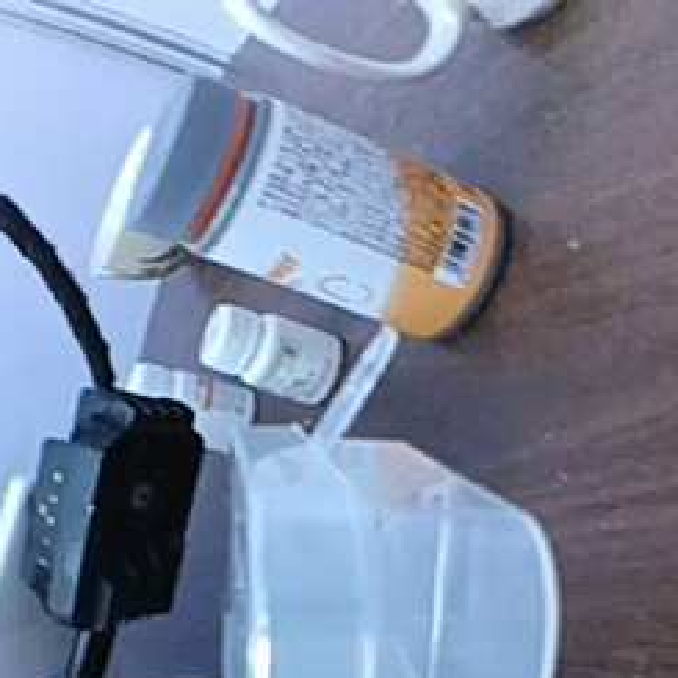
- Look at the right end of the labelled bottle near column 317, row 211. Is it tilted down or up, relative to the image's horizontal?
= down
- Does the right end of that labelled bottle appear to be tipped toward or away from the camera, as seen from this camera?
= away
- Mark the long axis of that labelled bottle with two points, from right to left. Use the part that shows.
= column 490, row 298 and column 138, row 135
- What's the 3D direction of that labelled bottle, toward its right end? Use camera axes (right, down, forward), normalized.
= x=0.85, y=0.37, z=0.37
